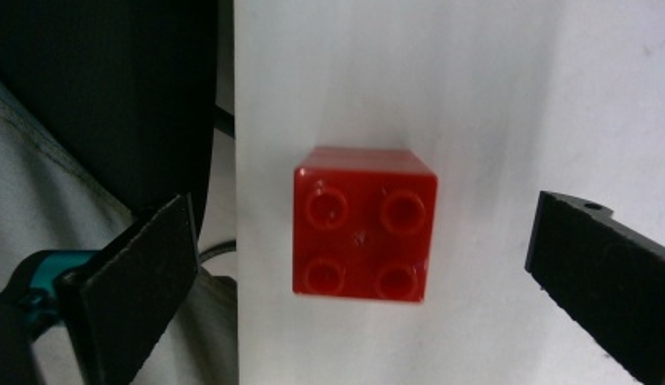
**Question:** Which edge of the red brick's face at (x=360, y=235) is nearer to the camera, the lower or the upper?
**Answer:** Upper

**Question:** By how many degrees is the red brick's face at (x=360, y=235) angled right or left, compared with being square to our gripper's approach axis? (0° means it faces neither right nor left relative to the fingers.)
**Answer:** 4° left

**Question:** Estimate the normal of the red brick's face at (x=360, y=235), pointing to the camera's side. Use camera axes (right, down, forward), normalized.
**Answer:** (-0.03, 0.21, -0.98)

